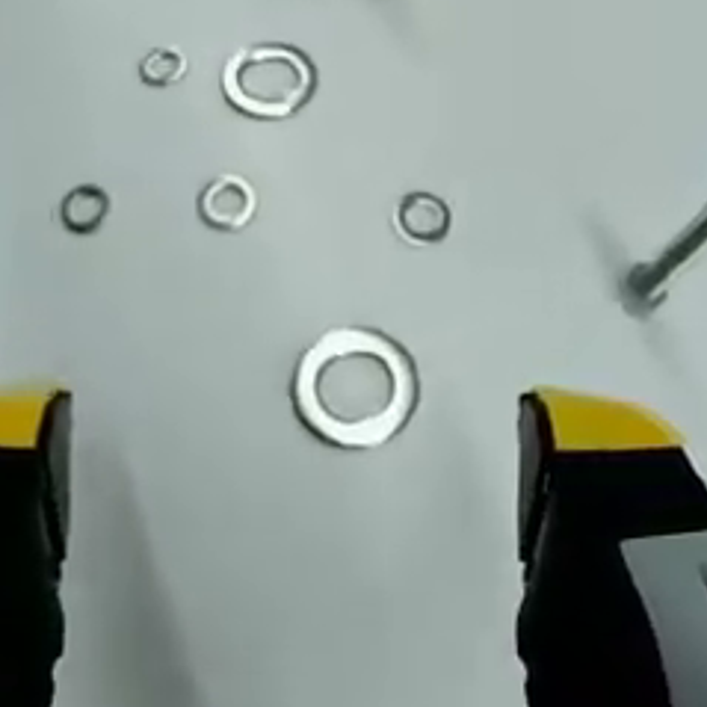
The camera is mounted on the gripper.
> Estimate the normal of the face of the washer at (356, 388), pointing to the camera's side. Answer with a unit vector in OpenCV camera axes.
x=0.05, y=-0.26, z=-0.96
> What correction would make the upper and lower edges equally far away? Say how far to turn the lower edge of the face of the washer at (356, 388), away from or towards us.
turn it 12° away from us
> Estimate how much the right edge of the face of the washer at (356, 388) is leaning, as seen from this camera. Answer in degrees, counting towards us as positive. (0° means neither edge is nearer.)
-3
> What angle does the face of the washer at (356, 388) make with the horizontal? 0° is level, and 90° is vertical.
0°
